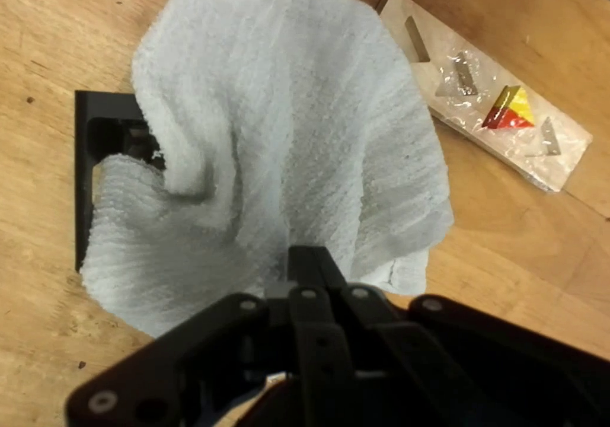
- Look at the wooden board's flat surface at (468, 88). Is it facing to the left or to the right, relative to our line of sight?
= to the right
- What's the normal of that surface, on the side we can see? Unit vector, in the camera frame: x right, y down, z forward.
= [0.31, 0.23, -0.92]
